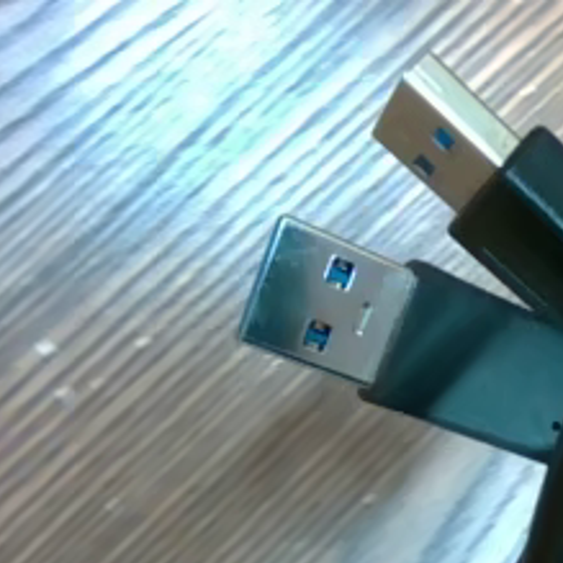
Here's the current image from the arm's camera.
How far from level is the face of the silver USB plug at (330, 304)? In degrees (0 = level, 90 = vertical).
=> 8 degrees
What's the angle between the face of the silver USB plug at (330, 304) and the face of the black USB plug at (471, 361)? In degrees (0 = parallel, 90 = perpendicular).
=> 13 degrees
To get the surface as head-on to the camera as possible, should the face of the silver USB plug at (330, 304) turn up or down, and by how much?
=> turn it 8 degrees up
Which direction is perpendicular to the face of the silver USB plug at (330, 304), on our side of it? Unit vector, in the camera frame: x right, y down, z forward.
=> (-0.01, 0.11, -0.99)
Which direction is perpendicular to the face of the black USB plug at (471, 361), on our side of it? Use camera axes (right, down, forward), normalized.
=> (0.21, 0.11, -0.97)
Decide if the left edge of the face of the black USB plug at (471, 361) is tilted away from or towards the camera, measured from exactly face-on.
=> towards the camera
